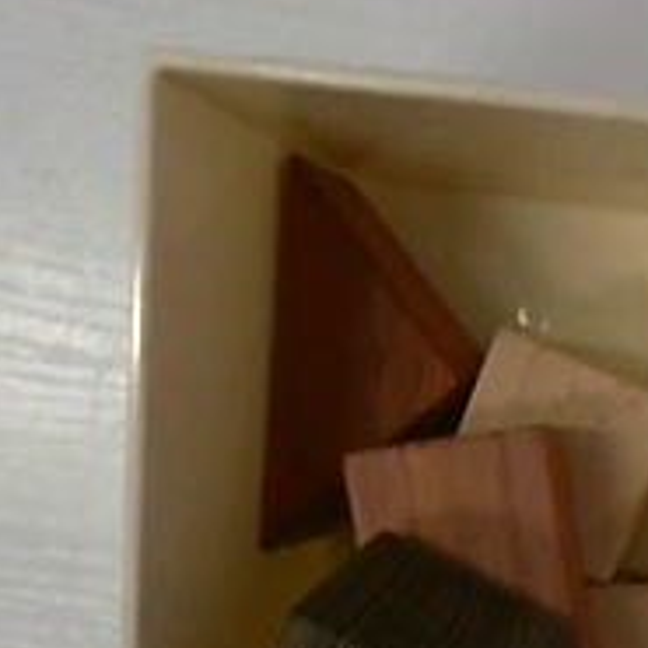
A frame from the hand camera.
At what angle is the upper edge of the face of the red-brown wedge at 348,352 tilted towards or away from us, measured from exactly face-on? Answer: 3 degrees away
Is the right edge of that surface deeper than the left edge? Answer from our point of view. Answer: no
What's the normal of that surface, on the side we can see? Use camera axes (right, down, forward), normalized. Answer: x=-0.34, y=-0.06, z=-0.94
